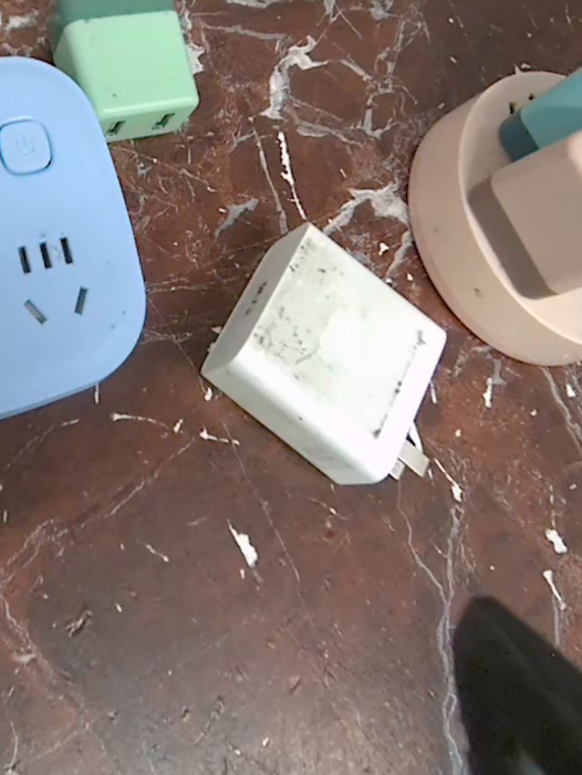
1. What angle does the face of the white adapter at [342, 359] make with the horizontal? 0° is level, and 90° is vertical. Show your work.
Normal (right, down, forward): x=0.48, y=-0.14, z=-0.87
Up: x=0.48, y=-0.14, z=-0.87
Result: 0 deg
